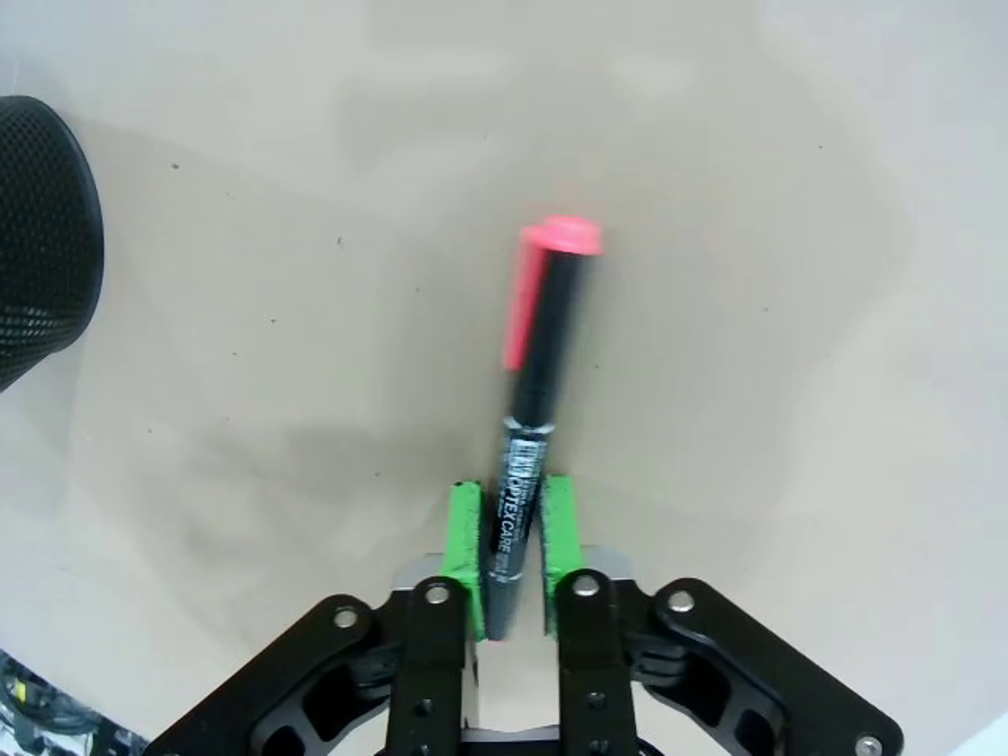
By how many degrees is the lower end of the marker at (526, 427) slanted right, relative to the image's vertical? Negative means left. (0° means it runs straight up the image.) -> -9
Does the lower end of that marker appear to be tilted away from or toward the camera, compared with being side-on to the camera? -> away from the camera
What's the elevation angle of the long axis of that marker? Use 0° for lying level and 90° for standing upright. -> 1 deg
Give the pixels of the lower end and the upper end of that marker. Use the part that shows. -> (493, 639) and (557, 214)
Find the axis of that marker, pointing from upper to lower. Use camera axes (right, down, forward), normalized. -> (-0.11, 0.88, 0.45)
